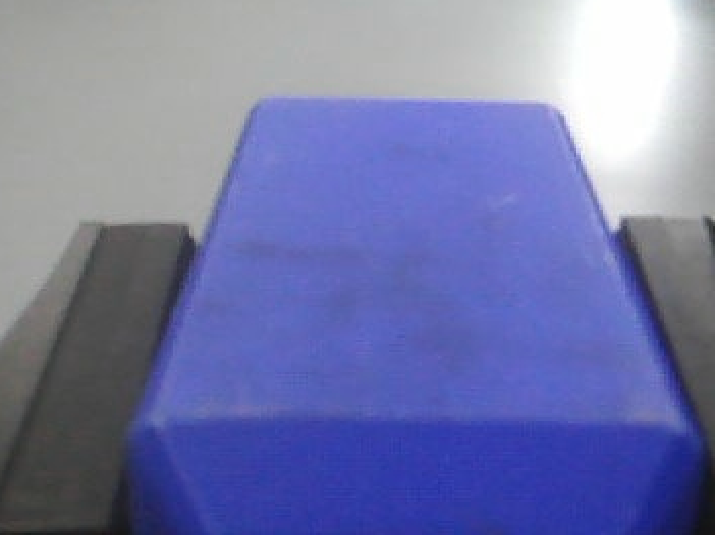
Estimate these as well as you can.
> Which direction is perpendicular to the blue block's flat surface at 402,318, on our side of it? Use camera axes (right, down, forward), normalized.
[-0.01, -0.80, -0.60]
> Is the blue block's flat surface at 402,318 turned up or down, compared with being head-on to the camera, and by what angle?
50° up
